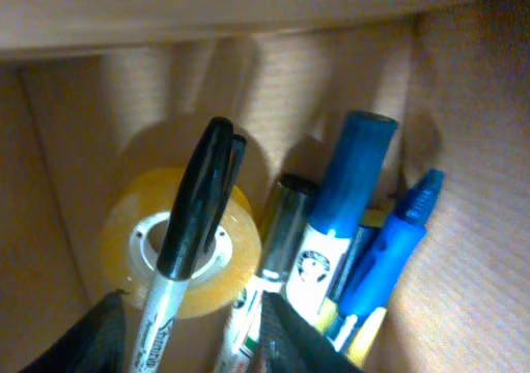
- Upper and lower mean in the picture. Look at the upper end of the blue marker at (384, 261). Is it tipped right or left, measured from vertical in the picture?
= Right
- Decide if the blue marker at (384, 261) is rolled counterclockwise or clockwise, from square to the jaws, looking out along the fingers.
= Clockwise
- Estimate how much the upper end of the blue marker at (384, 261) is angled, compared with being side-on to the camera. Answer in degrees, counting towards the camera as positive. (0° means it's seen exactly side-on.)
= 21
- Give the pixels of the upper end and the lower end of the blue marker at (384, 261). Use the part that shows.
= (438, 171) and (331, 347)
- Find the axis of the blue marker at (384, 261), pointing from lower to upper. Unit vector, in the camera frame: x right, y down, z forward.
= x=0.36, y=-0.89, z=-0.29
